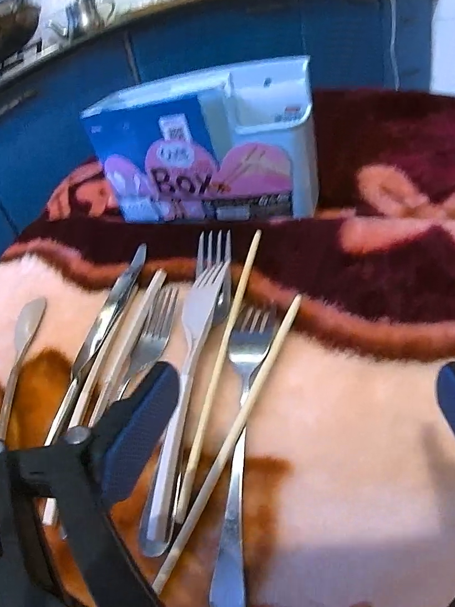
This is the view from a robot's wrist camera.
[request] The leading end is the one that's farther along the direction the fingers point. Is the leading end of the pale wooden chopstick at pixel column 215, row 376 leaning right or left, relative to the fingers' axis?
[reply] right
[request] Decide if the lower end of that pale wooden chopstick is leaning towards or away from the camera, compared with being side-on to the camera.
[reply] towards the camera
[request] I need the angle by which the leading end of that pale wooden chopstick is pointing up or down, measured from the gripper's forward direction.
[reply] up by 33°
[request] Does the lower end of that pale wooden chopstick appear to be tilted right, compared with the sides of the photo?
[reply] no
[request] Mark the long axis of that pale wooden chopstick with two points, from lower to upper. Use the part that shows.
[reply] column 179, row 522 and column 260, row 230
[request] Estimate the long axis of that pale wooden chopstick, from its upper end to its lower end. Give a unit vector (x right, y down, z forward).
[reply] [-0.26, 0.79, -0.55]
